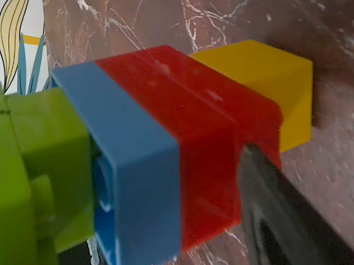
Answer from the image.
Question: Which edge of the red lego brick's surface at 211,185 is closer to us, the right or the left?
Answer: Left

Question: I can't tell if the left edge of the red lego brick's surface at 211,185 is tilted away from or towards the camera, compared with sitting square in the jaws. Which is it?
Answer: Towards

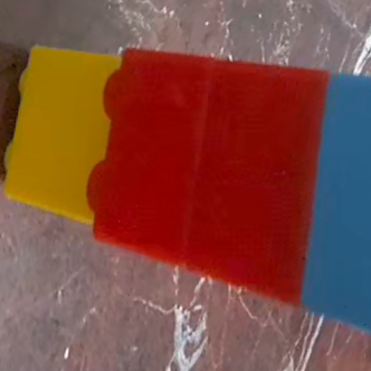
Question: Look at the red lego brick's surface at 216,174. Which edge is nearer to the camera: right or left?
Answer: Right

